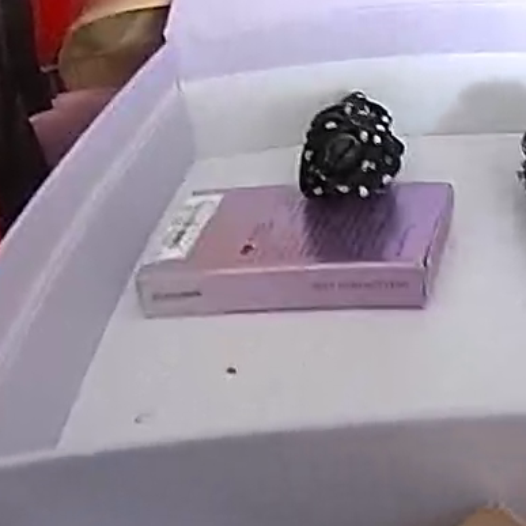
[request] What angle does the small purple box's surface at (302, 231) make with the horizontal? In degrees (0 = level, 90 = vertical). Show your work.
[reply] Normal (right, down, forward): x=-0.19, y=-0.82, z=-0.54
Up: x=-0.19, y=-0.82, z=-0.54
Result: 0°.
